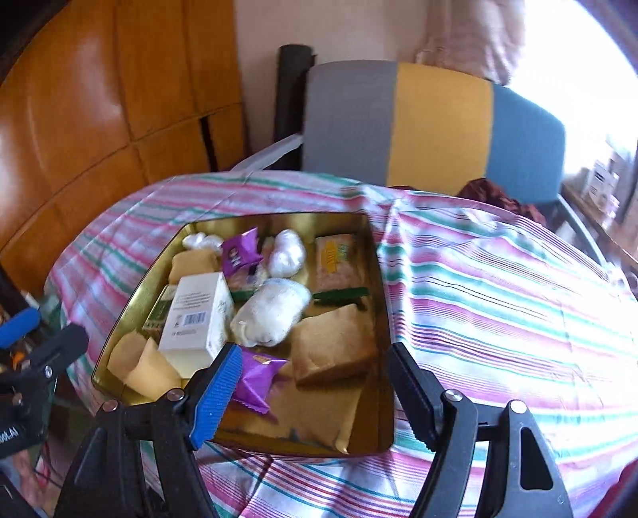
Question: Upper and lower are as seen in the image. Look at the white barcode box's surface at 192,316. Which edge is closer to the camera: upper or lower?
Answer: the lower edge

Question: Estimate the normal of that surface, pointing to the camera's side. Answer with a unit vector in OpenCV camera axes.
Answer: (-0.04, -0.79, -0.61)

